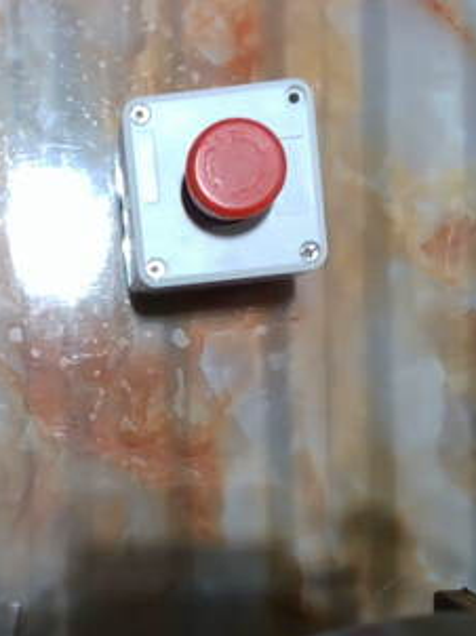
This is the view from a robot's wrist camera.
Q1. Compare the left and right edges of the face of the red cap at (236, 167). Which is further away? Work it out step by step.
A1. Normal (right, down, forward): x=0.16, y=-0.02, z=-0.99
Result: the right edge

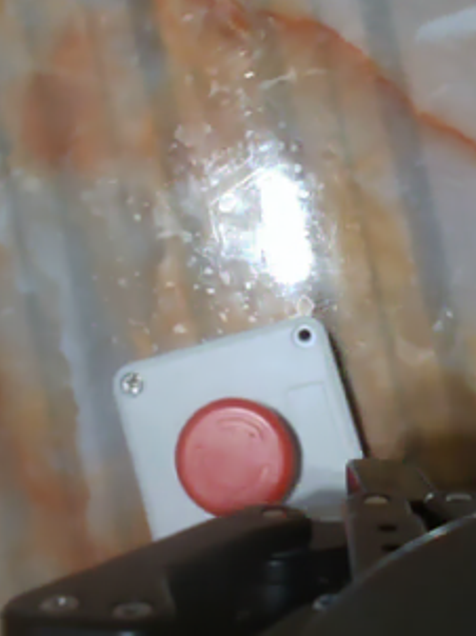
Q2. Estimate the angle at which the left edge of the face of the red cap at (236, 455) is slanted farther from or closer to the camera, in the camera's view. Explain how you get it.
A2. Normal (right, down, forward): x=-0.08, y=-0.05, z=-1.00
Result: farther from the camera by 5 degrees

